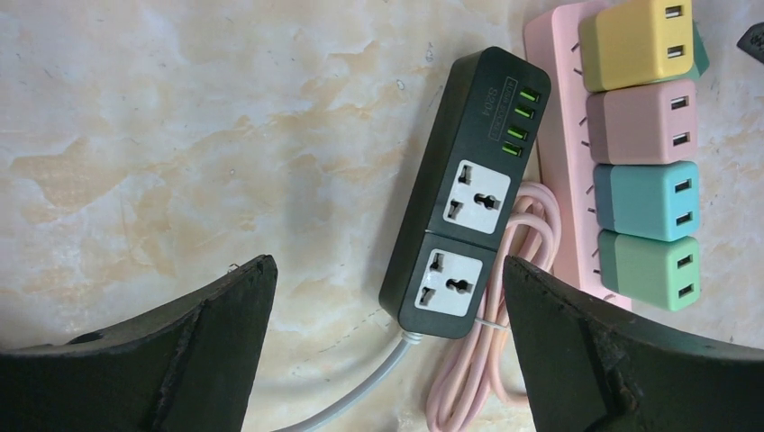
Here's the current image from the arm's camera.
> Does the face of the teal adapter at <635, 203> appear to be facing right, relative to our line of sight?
No
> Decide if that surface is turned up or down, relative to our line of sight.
Down
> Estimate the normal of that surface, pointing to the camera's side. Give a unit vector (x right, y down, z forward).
[-0.92, 0.27, -0.29]
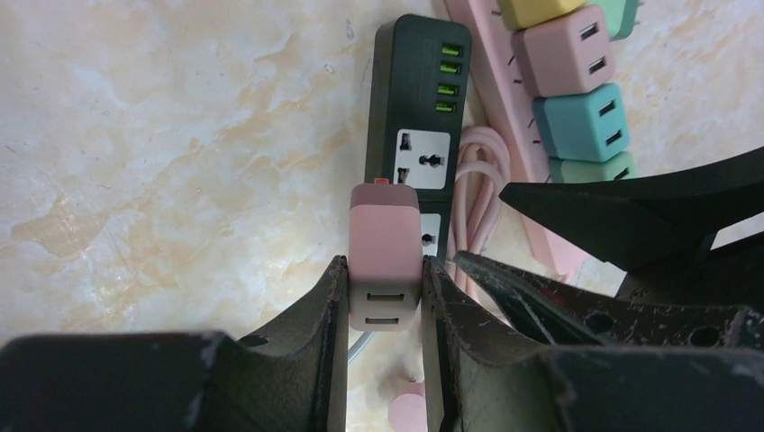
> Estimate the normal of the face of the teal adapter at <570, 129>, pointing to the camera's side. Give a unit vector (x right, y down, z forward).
[-0.83, 0.51, -0.22]
